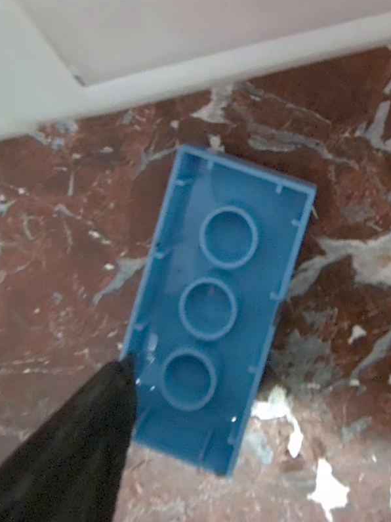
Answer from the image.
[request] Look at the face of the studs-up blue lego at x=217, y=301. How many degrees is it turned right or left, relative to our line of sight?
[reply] 13 degrees left
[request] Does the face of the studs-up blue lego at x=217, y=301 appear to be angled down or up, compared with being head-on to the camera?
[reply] down
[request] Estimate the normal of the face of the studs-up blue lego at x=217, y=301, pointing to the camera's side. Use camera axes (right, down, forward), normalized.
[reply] [-0.26, 0.25, -0.93]
